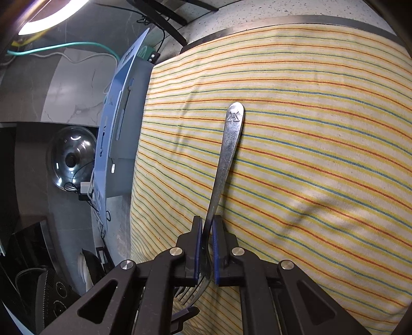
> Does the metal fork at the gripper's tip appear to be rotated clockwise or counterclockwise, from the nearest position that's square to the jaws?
CW
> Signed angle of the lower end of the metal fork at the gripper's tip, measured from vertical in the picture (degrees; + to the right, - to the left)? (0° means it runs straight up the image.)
-10
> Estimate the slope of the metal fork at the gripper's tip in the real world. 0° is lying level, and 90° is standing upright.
2°
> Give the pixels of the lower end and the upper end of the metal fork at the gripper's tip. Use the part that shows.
(195, 307) and (233, 101)
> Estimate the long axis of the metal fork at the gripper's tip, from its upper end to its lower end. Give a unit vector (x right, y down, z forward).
(-0.16, 0.99, 0.01)
